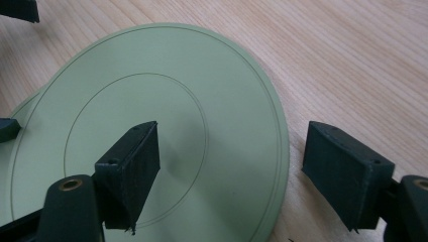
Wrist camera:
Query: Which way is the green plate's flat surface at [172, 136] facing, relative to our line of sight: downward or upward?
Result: Up
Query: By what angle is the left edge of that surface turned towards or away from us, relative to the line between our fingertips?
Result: 9° away
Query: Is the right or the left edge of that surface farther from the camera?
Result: Left
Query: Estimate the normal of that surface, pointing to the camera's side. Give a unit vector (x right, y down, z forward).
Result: x=-0.15, y=-0.28, z=-0.95
